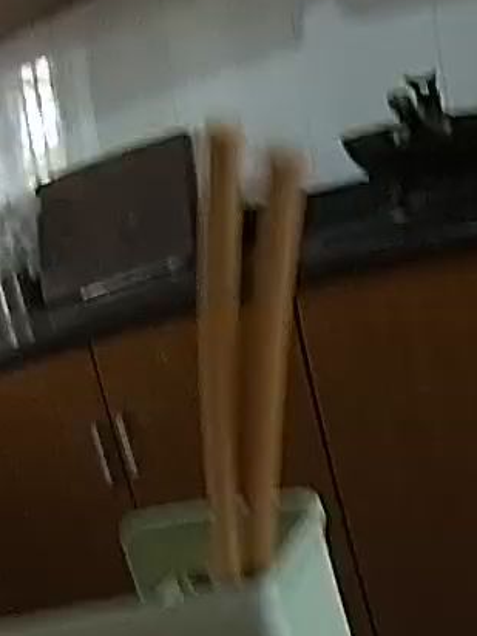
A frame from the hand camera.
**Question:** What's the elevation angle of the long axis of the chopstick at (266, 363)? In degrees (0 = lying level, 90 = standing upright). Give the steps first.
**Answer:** Ends: lower (259, 576); upper (289, 151)
Axis, upper to lower (right, down, forward): (-0.02, 0.87, 0.50)
Up: (-0.24, -0.96, -0.11)
Result: 62 degrees.

